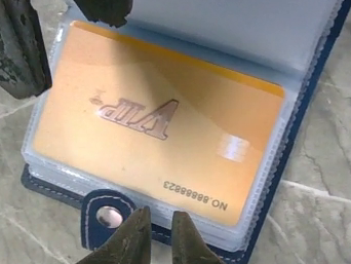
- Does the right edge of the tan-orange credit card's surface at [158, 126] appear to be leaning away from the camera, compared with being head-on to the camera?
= no
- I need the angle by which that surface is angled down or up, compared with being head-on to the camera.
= up by 2 deg
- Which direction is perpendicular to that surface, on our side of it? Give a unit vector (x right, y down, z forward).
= (-0.17, -0.02, -0.98)
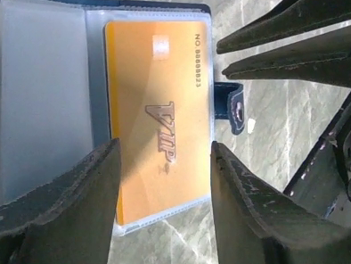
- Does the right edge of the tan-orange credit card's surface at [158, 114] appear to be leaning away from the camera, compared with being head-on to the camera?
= yes
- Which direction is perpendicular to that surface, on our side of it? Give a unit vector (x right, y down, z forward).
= (0.63, 0.17, -0.76)
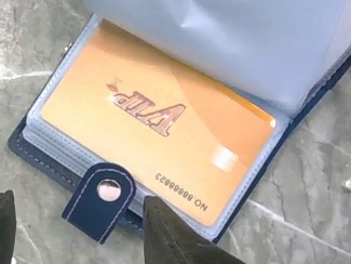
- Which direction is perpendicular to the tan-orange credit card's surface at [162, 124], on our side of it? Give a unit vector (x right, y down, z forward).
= (0.15, -0.12, -0.98)
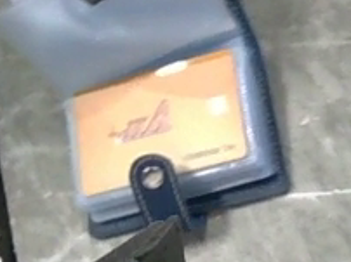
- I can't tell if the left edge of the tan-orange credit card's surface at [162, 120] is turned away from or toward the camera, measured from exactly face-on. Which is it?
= away
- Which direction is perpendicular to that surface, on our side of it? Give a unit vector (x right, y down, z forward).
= (-0.44, -0.24, -0.87)
